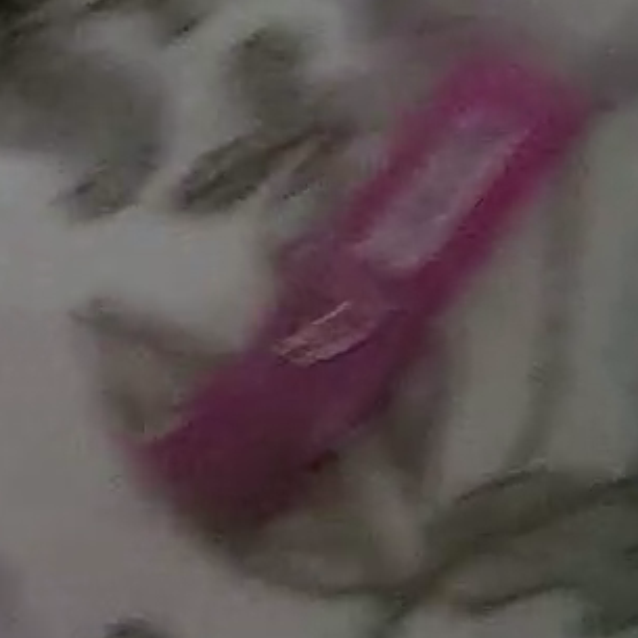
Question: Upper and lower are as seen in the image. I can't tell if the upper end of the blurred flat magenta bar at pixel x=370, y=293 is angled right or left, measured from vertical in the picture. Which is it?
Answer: Right.

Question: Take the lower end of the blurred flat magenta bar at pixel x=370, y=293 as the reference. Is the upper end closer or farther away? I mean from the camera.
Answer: Farther away.

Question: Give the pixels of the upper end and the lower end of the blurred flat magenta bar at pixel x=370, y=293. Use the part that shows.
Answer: x=540, y=62 and x=190, y=516

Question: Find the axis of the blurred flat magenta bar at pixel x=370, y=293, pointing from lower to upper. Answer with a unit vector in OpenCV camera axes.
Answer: (0.61, -0.78, 0.11)

